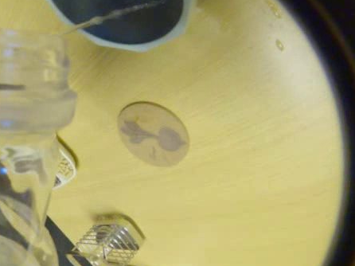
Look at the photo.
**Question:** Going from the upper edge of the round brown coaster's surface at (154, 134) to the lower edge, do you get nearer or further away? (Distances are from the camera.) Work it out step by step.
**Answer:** Normal (right, down, forward): (-0.29, 0.52, -0.81)
Result: further away

